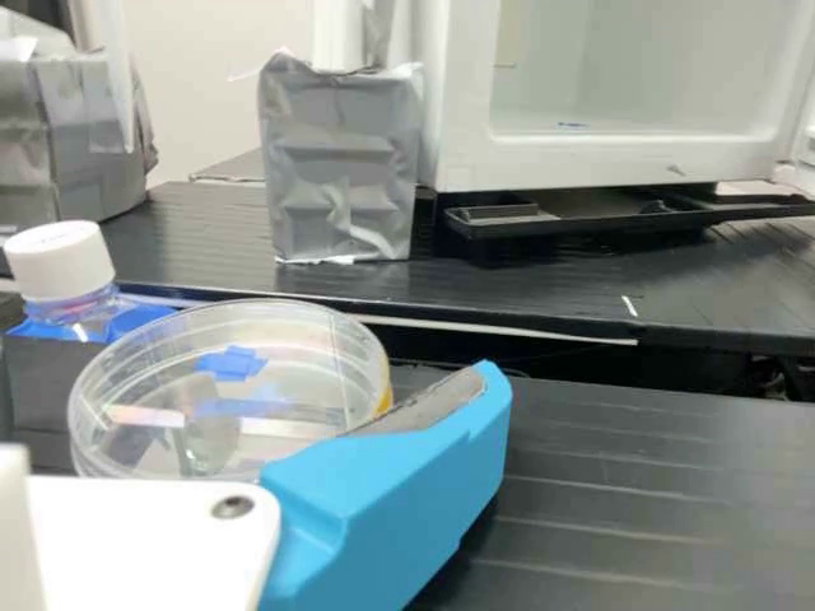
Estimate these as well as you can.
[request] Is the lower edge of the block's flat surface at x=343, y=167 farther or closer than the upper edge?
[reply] Farther.
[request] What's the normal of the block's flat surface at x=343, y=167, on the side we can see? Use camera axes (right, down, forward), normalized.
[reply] (0.09, 0.41, -0.91)
